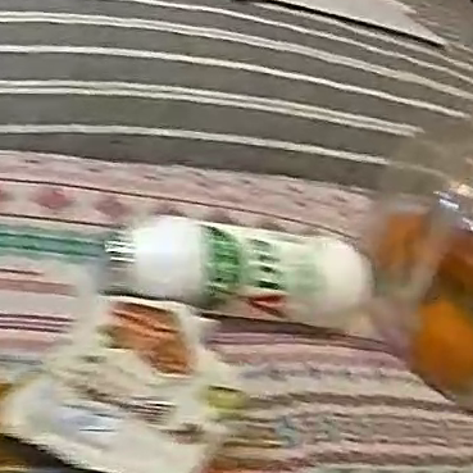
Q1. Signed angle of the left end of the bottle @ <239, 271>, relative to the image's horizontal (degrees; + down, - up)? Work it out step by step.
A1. Ends: left <105, 251>; right <370, 296>
Result: -10

